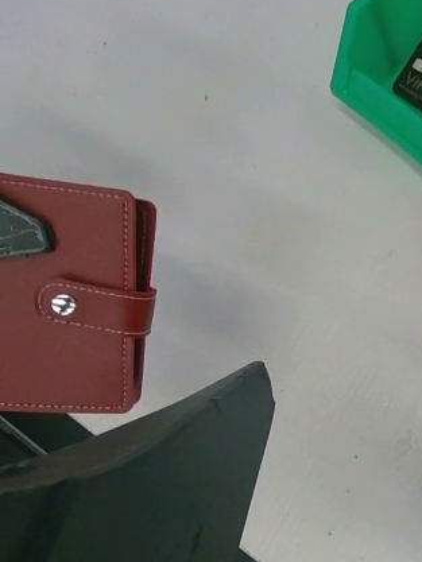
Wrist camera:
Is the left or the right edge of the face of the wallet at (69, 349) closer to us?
right
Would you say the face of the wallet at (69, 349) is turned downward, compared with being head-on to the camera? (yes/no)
yes
